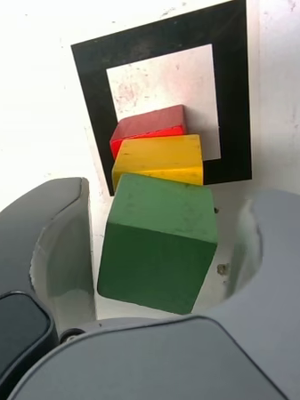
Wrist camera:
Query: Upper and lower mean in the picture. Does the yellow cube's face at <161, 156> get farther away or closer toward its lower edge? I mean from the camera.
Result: Closer.
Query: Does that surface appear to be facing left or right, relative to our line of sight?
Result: Left.
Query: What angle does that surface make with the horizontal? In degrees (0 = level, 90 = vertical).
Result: 88°.
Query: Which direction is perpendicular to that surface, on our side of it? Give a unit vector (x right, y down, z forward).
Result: x=-0.09, y=-0.85, z=-0.52
